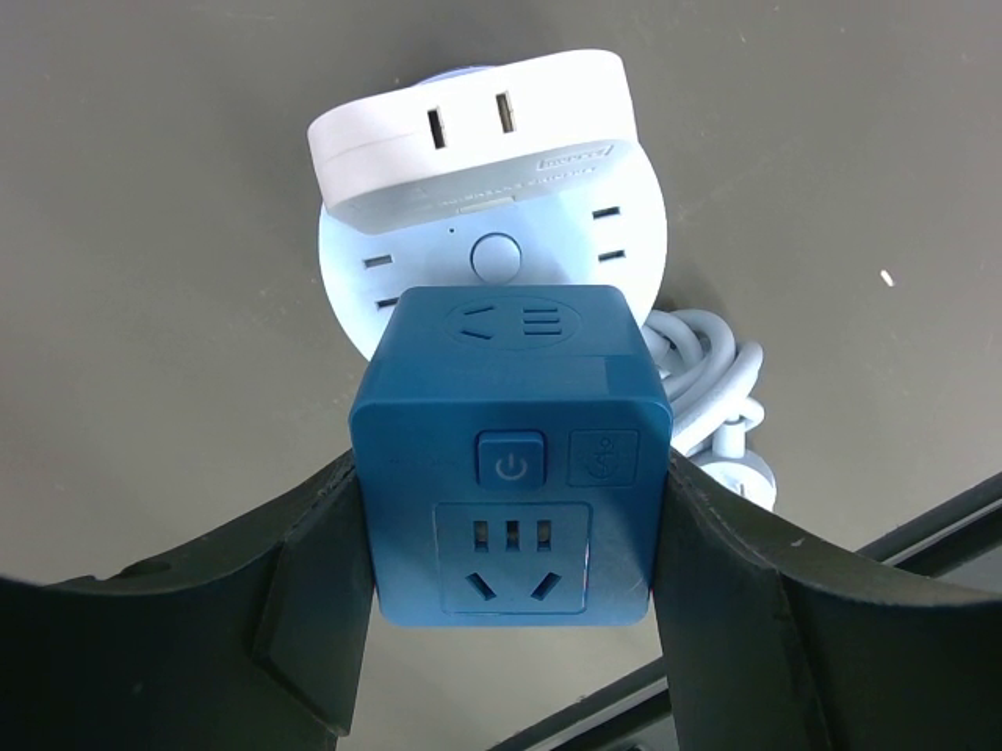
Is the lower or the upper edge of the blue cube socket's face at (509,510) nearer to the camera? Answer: the upper edge
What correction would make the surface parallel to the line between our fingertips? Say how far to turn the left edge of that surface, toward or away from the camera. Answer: 0 degrees
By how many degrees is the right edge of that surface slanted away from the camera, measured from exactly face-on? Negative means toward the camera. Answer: -1
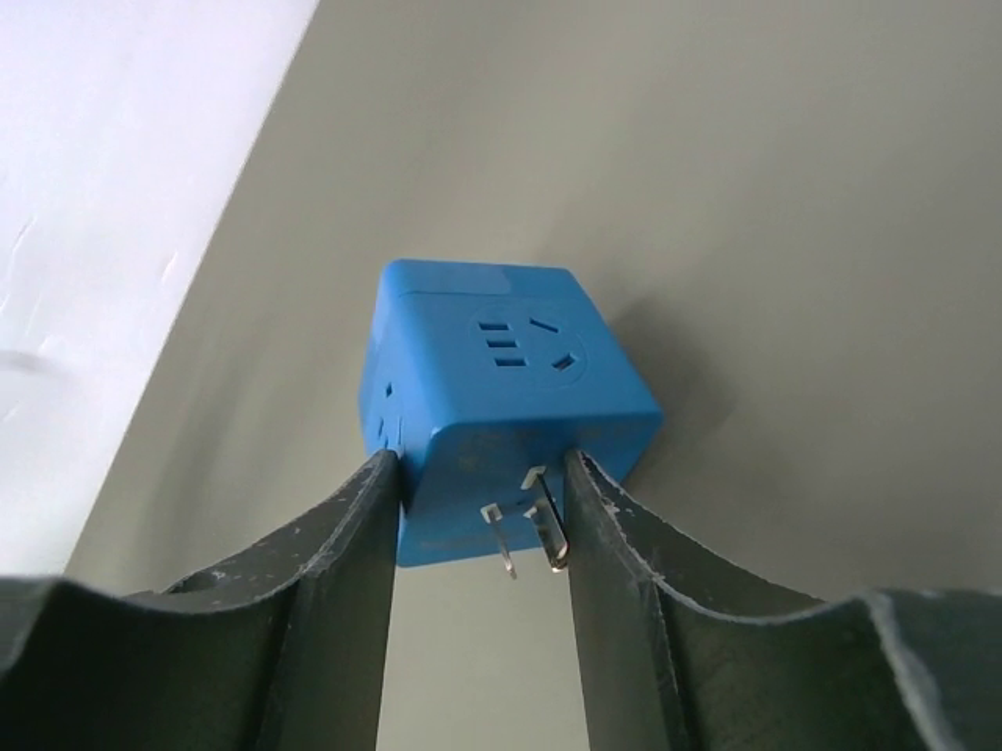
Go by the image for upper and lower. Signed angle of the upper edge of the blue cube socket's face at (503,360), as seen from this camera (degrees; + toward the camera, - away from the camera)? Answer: -50
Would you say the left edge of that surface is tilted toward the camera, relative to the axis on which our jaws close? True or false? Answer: true
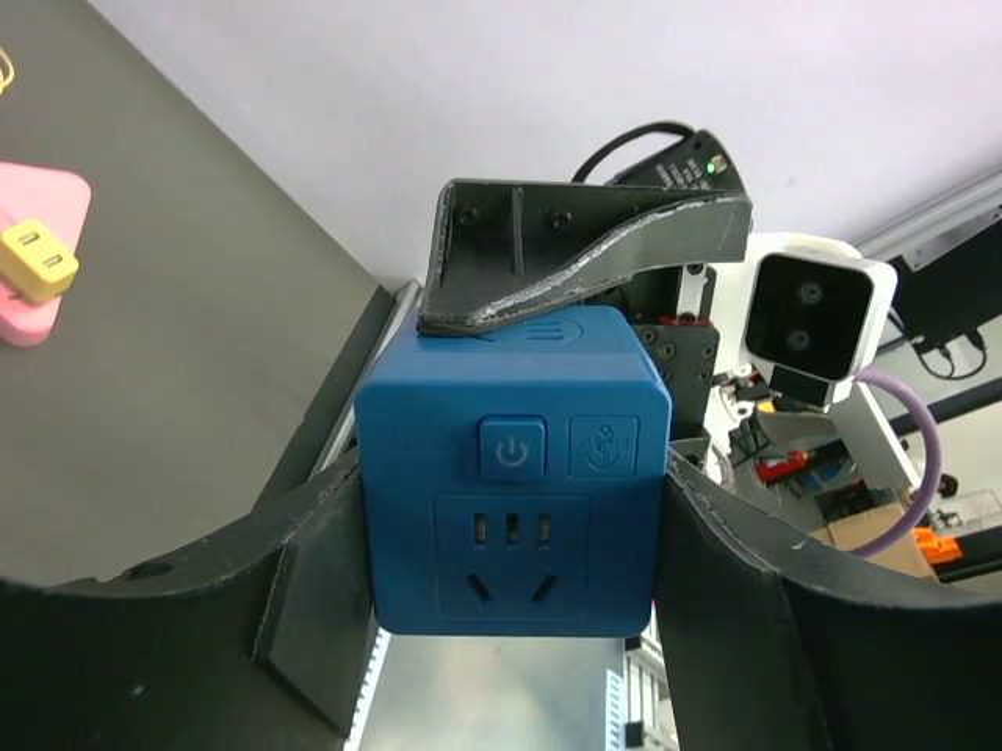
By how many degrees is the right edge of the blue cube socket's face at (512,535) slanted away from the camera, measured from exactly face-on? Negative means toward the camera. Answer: 0
